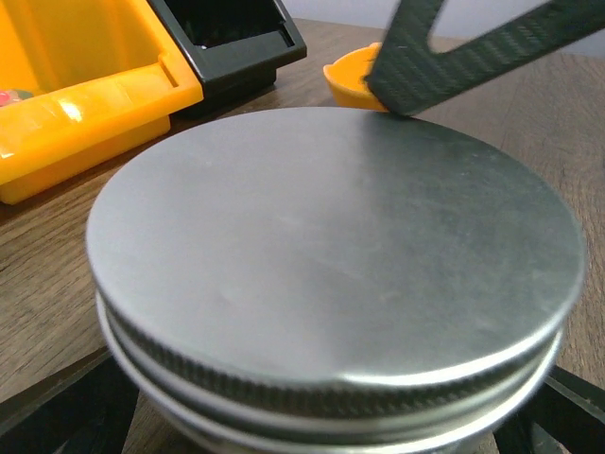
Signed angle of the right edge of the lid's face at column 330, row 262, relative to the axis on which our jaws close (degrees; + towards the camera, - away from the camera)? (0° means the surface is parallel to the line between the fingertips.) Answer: -2
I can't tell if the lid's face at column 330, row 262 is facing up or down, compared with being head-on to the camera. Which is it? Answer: up
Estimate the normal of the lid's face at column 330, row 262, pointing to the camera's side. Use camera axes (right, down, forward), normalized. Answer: (0.01, -0.77, -0.64)
